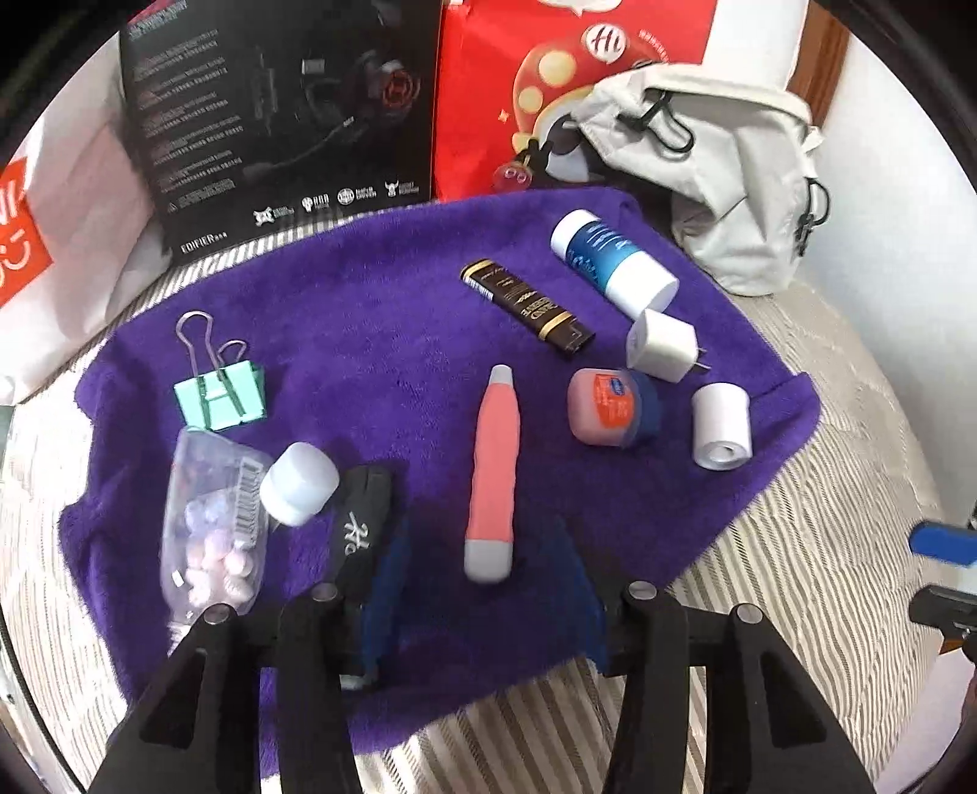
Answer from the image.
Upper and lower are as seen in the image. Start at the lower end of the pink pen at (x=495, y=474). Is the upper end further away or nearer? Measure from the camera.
Further away
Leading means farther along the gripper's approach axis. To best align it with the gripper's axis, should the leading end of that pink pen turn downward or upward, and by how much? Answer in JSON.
{"turn": "down", "degrees": 45}
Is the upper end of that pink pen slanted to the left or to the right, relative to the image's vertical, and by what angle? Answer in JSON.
{"direction": "right", "degrees": 4}
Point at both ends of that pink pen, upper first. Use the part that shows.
(x=502, y=364) and (x=486, y=584)
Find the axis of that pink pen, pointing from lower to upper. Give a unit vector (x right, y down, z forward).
[0.07, -0.82, 0.56]
